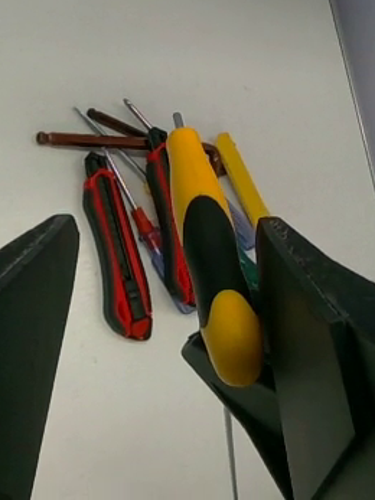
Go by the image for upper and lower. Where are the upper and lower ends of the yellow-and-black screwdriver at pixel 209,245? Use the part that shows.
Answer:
178,113 and 243,386
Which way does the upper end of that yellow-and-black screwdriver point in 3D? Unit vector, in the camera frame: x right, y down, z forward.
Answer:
(-0.17, -0.81, 0.57)
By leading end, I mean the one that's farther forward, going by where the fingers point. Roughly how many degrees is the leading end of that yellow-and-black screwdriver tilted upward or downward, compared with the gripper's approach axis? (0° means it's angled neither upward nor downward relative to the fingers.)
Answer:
Downward by 4 degrees
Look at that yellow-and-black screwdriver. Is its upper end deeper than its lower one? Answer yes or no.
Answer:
Yes
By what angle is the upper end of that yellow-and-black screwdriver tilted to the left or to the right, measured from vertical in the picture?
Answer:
To the left by 13 degrees
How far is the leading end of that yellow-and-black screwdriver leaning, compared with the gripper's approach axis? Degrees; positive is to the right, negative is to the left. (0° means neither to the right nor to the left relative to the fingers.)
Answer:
-10
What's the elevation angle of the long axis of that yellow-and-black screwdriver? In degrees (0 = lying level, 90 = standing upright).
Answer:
28 degrees
